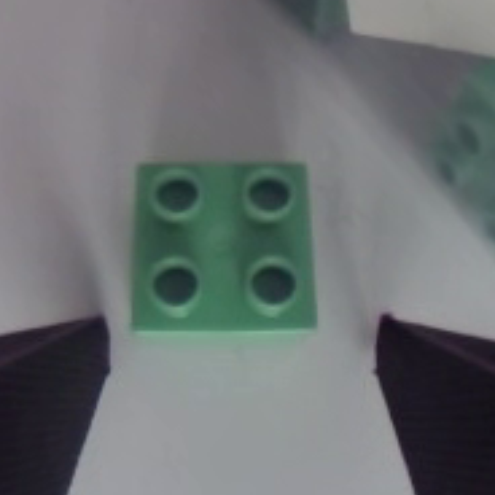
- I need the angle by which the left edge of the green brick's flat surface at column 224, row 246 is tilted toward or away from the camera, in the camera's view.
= 0 degrees
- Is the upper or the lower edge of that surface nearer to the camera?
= lower
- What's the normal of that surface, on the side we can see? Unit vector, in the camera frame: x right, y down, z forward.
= [0.03, -0.29, -0.96]
